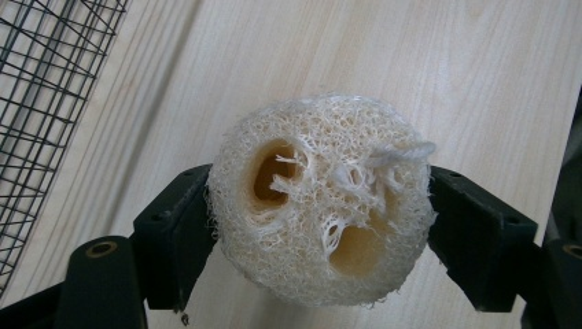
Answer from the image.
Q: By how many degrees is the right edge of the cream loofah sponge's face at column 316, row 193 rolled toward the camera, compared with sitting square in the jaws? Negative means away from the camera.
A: 8
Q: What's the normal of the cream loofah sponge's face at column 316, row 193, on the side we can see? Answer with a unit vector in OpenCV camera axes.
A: x=-0.14, y=0.06, z=-0.99
